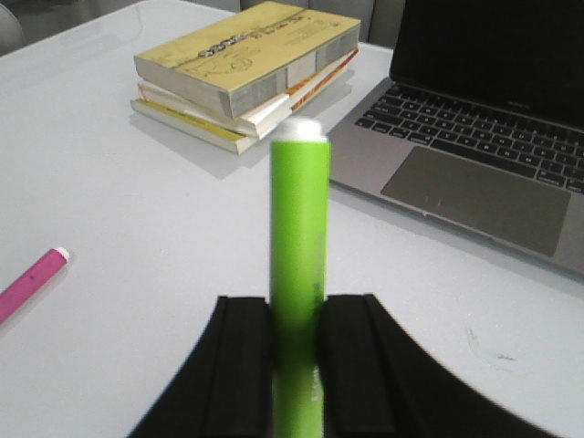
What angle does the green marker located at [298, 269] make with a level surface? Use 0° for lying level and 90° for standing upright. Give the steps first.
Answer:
Ends: lower [296, 437]; upper [300, 117]
Axis, upper to lower (right, down, forward): x=-0.01, y=0.97, z=0.23
Up: x=-0.03, y=-0.71, z=-0.71
Result: 58°
